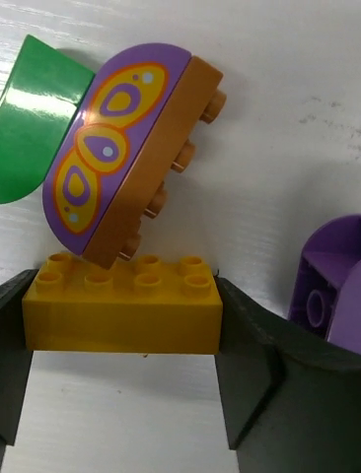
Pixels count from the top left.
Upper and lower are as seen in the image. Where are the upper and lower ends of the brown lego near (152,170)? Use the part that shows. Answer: (208,63) and (101,267)
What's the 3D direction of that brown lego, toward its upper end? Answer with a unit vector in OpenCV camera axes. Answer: [0.49, -0.83, -0.27]
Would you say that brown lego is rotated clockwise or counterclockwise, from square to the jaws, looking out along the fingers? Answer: CW
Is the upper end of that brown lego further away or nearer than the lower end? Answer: nearer
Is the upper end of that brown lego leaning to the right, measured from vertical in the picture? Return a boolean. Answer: true
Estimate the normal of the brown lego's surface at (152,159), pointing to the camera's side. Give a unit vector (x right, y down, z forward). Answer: [0.11, 0.34, -0.93]
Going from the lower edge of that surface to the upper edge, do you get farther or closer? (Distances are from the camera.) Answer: closer
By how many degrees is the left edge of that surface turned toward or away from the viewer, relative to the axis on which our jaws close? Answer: 1 degree toward
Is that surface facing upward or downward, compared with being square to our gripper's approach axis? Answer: up
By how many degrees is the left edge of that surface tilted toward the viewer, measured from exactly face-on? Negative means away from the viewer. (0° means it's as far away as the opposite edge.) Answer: 2
